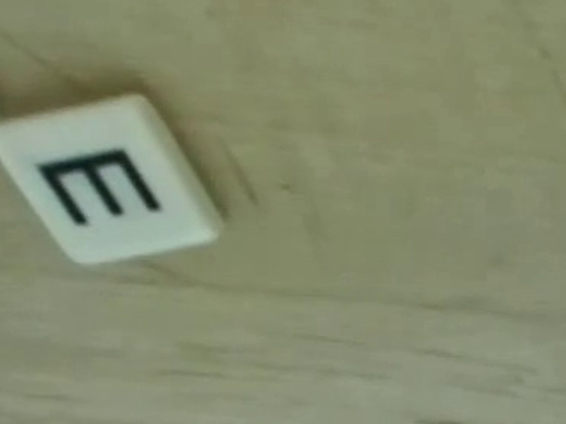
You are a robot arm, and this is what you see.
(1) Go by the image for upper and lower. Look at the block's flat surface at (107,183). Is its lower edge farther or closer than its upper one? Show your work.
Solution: Normal (right, down, forward): [-0.40, 0.39, -0.83]
Result: farther
